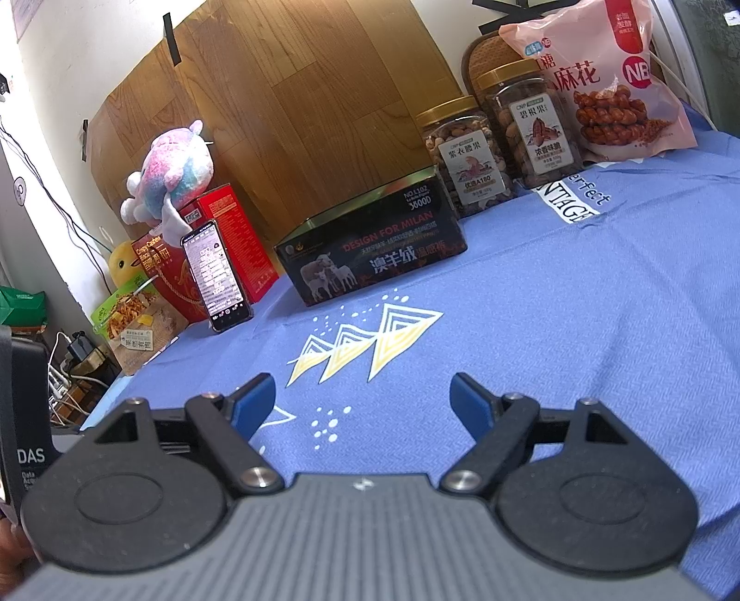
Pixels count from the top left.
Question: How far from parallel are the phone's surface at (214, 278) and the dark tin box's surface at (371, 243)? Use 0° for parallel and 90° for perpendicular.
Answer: 23 degrees

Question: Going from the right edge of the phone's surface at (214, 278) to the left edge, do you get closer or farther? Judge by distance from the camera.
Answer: farther

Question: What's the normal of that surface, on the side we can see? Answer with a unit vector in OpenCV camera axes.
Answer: x=-0.10, y=0.11, z=-0.99

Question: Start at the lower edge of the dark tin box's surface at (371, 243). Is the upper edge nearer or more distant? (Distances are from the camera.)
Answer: nearer

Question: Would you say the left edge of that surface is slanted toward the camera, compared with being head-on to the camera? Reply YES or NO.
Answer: NO

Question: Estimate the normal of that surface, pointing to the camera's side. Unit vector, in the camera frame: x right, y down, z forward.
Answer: x=-0.19, y=0.48, z=-0.86

